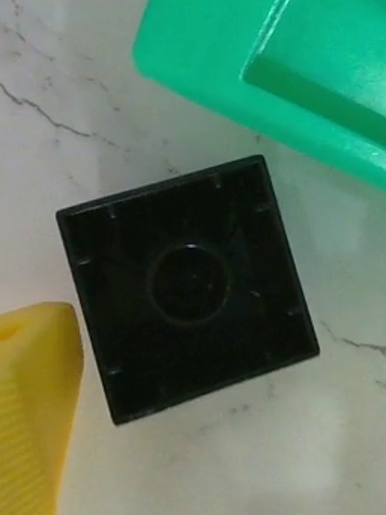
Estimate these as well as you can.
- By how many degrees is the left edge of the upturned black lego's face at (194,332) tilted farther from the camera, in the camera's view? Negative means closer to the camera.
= -2
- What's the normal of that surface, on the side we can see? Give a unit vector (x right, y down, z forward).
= x=0.04, y=0.00, z=-1.00
